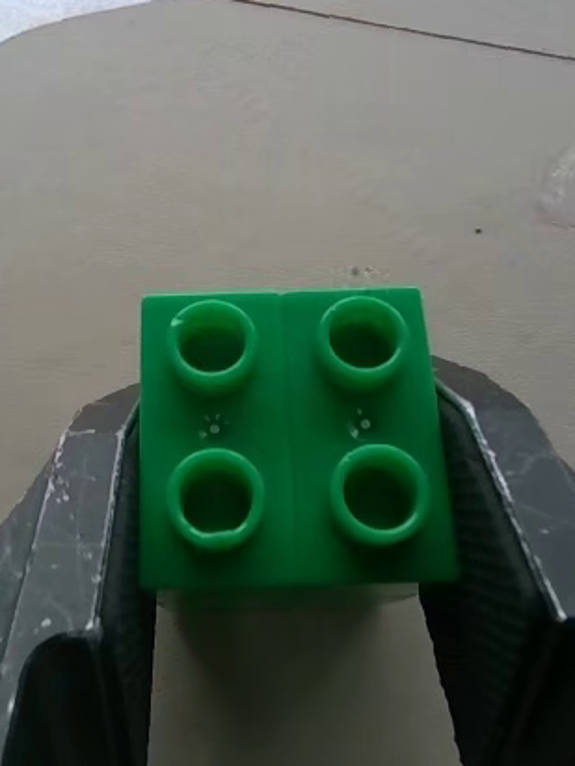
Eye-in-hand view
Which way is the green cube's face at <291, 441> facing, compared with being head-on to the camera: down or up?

up

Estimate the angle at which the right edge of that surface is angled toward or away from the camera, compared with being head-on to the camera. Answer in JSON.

{"direction": "away", "degrees": 3}

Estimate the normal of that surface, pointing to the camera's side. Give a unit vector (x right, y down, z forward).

[0.04, -0.31, -0.95]

